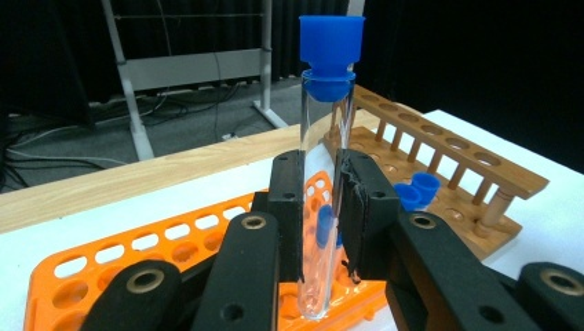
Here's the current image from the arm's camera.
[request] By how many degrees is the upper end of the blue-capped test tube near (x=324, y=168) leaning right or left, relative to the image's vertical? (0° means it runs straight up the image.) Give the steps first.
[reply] Ends: upper (x=330, y=17); lower (x=317, y=319)
Result: right by 3°
